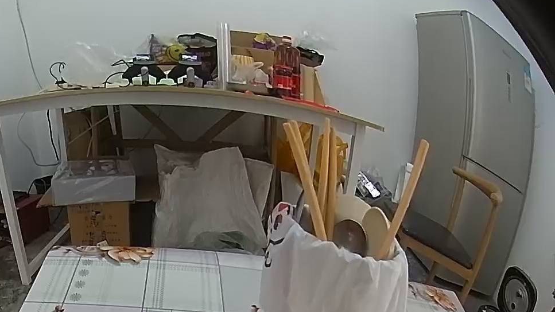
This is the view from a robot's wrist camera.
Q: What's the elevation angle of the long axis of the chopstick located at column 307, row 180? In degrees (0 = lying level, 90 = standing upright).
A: 65°
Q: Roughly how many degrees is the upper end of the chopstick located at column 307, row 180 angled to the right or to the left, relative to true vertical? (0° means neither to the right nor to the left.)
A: left by 23°
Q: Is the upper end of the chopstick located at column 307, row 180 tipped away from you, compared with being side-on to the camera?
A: nope
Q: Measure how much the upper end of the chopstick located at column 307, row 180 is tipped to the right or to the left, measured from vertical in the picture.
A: left by 16°
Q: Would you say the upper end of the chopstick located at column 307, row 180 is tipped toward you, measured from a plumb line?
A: yep
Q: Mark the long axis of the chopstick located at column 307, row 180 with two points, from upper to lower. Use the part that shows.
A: column 288, row 121 and column 321, row 240
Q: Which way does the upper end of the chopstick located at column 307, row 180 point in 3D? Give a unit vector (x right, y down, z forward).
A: x=-0.27, y=-0.92, z=-0.27
